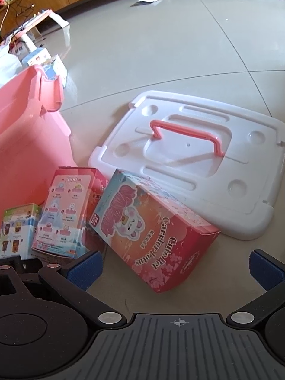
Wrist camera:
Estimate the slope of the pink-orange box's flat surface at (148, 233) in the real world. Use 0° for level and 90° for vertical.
23°

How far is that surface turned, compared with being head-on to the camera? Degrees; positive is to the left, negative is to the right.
31

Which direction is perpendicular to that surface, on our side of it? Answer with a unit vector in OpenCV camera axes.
[-0.53, -0.13, -0.84]

